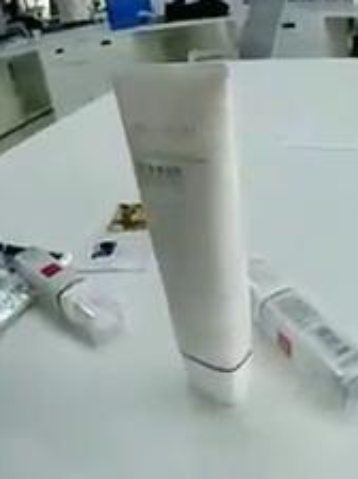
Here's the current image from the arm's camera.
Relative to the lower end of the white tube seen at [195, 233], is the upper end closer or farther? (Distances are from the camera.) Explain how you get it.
Ends: upper [161, 63]; lower [225, 404]
Axis, lower to upper (right, down, forward): x=-0.18, y=-0.87, z=-0.45
Result: Closer.
